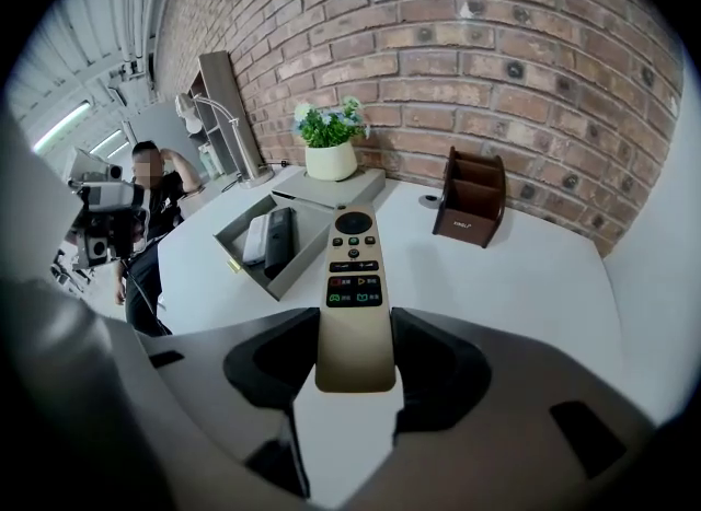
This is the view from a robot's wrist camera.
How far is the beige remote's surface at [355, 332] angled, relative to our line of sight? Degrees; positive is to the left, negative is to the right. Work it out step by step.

Normal (right, down, forward): [-0.08, -0.50, -0.86]
Result: 3

